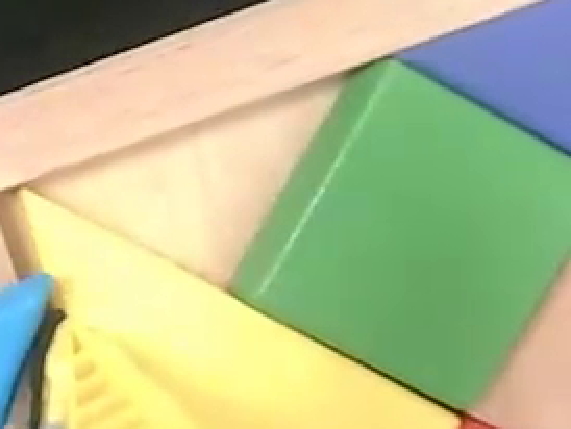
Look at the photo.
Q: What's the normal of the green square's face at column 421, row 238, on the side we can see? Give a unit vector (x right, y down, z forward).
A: (0.36, 0.25, -0.90)
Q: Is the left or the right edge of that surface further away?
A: Right.
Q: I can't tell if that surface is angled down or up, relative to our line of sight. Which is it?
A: Down.
